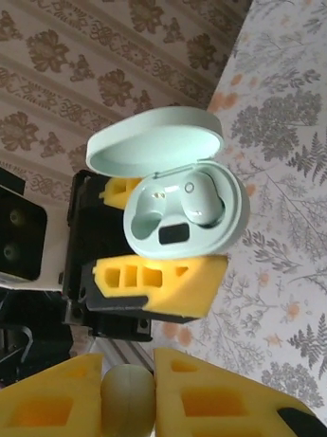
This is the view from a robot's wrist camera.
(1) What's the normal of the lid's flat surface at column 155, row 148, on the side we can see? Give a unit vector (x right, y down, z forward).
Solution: x=0.03, y=0.98, z=-0.19
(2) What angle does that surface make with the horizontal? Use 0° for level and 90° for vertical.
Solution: 79°
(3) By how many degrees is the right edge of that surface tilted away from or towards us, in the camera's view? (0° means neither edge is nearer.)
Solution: away by 5°
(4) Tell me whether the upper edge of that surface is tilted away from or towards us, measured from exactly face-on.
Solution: towards
